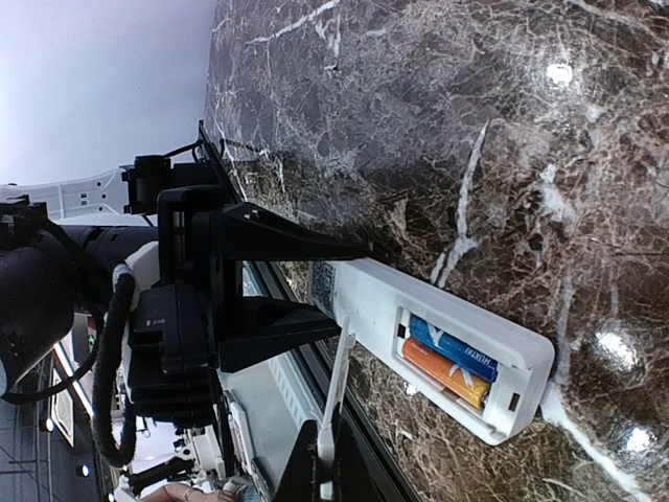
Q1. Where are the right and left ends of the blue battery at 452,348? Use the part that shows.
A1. 497,374 and 408,322

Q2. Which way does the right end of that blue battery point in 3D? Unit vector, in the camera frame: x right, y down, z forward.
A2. x=0.47, y=0.21, z=-0.85

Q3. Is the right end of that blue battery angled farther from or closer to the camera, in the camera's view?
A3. Closer.

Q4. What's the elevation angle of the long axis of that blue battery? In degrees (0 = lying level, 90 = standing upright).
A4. 1 degree.

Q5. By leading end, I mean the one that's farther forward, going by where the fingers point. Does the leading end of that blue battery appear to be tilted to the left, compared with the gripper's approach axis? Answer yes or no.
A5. Yes.

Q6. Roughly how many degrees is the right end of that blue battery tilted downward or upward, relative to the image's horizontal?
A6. 30 degrees down.

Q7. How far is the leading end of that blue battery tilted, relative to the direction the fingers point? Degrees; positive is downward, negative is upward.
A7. 11

